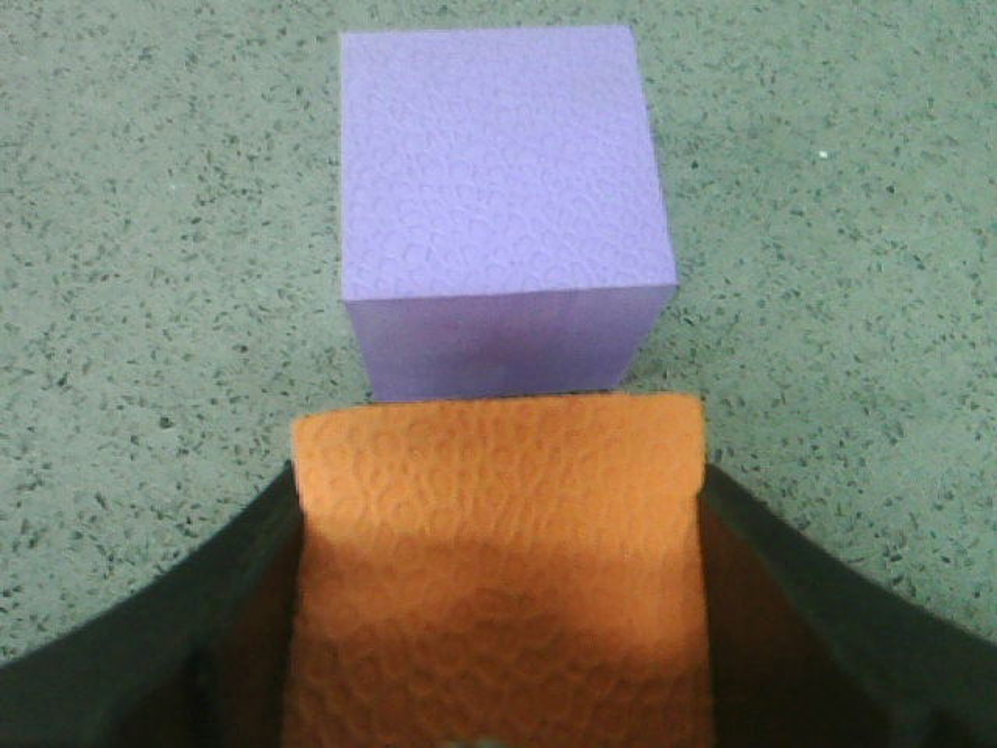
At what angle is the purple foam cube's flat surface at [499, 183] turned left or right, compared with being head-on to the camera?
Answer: Right by 3°.
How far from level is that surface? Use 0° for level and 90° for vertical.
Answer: 0°.
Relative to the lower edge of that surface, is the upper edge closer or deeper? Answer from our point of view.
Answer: Deeper.
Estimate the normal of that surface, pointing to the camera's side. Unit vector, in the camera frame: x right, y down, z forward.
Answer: [0.04, -0.35, -0.94]
